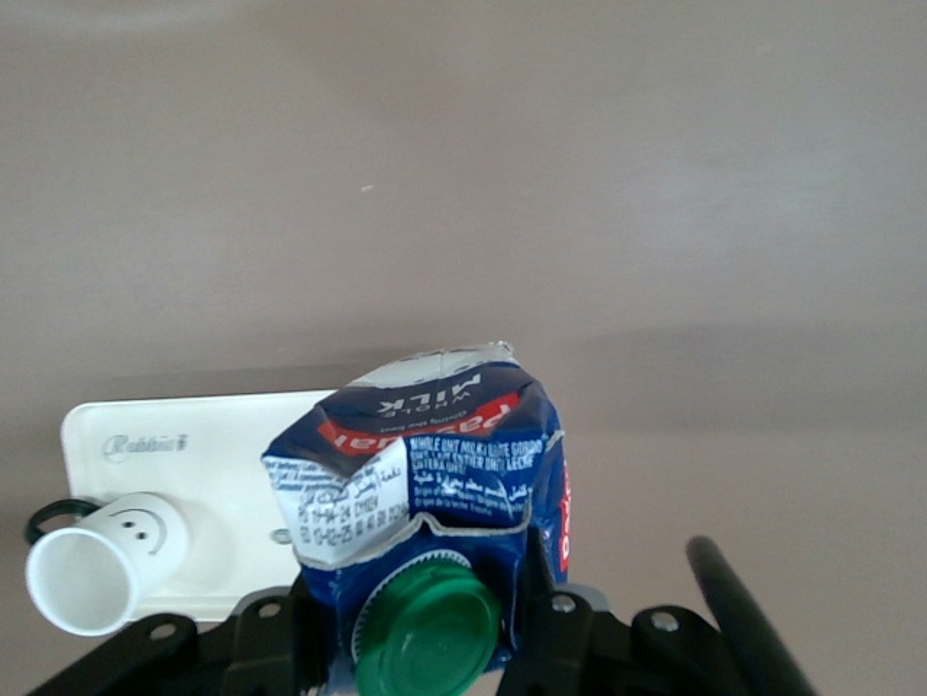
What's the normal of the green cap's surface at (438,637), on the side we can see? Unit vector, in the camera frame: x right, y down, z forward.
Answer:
x=0.32, y=0.19, z=-0.93
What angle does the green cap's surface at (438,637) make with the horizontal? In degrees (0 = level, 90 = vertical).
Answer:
25 degrees
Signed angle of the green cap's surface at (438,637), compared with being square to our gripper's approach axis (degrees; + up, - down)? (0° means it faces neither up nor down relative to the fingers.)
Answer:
-5
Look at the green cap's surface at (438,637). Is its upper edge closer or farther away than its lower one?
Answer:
Closer
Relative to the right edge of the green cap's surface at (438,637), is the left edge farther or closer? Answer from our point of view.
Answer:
Closer
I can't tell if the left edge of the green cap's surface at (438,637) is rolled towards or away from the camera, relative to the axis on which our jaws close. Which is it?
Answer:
Towards the camera
